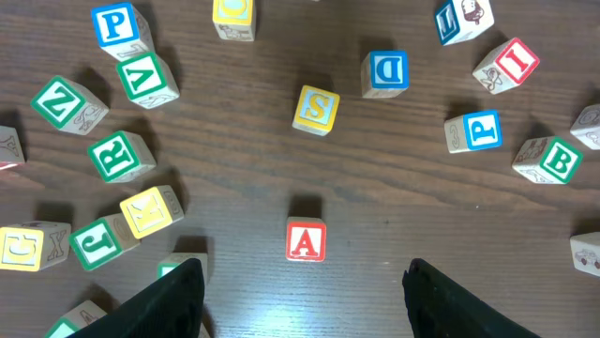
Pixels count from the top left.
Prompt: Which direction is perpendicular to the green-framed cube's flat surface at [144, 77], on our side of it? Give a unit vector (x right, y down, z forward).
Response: x=0.07, y=-0.02, z=-1.00

